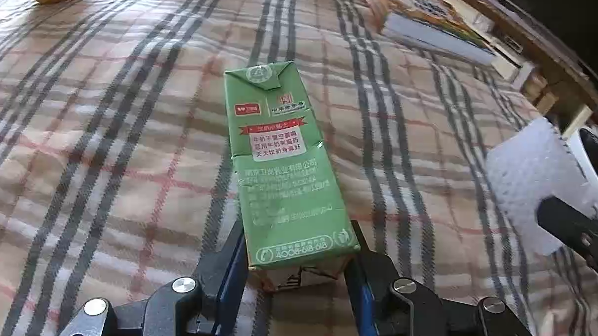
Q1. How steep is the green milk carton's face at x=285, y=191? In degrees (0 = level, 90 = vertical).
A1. 14°

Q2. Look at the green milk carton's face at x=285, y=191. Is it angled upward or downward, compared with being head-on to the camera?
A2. upward

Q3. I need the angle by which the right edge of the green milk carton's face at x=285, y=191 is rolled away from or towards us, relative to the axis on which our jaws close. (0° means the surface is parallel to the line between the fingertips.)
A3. 2° towards us

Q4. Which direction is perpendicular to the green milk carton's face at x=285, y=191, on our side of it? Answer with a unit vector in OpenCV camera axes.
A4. [-0.01, -0.55, -0.84]

